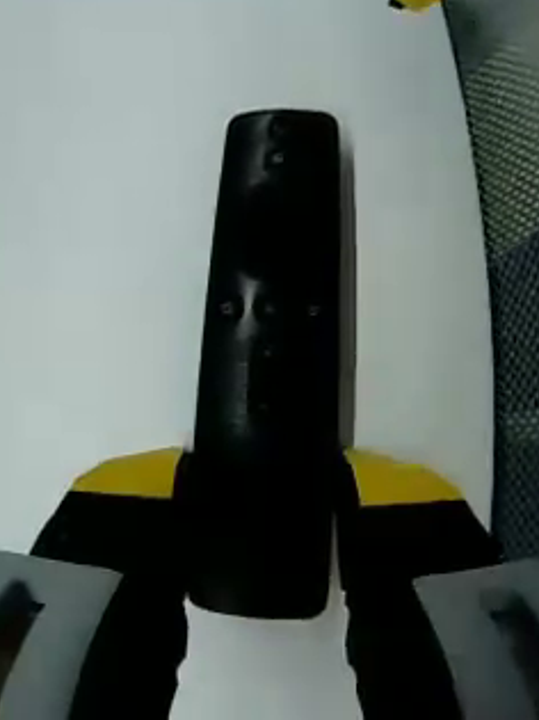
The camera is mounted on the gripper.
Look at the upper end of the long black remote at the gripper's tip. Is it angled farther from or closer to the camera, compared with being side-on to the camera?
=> farther from the camera
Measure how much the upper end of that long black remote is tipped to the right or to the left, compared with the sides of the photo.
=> 4 degrees to the right
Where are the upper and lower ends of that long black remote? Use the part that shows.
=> (288, 110) and (252, 616)
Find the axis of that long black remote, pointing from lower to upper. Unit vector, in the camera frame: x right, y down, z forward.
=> x=0.07, y=-0.99, z=0.14
